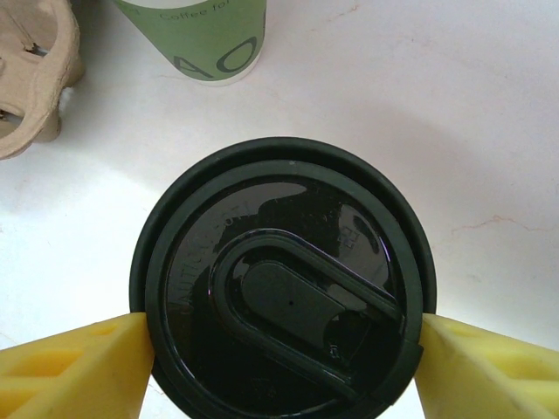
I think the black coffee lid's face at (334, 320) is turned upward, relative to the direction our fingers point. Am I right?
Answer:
yes
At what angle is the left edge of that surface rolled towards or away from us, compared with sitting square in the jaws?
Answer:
away by 3°
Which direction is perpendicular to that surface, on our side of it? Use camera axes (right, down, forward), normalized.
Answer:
(-0.05, -0.14, -0.99)
